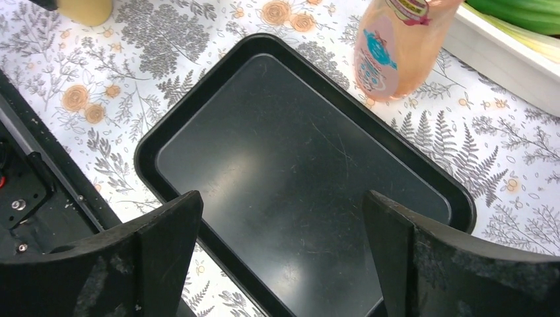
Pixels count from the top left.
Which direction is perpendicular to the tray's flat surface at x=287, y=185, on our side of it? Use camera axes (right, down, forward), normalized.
[-0.11, -0.20, -0.97]
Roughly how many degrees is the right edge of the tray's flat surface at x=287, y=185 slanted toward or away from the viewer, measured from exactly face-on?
5° toward.
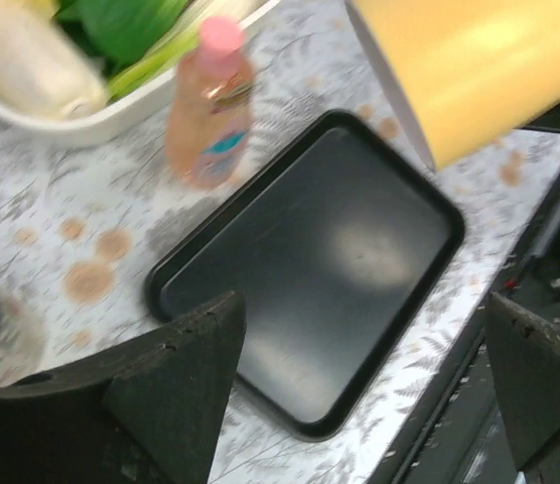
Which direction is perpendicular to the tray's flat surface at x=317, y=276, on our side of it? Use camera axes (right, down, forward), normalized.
[0.20, -0.32, -0.93]
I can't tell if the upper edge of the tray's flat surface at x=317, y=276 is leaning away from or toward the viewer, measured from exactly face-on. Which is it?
Away.
